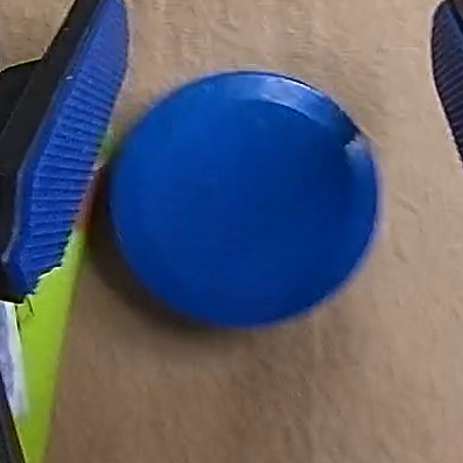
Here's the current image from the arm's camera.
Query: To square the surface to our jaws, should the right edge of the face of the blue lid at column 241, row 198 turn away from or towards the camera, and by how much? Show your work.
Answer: Normal (right, down, forward): [0.13, 0.19, -0.97]
Line between the fingertips: [1.00, 0.02, -0.05]
Result: turn it towards the camera by 10 degrees
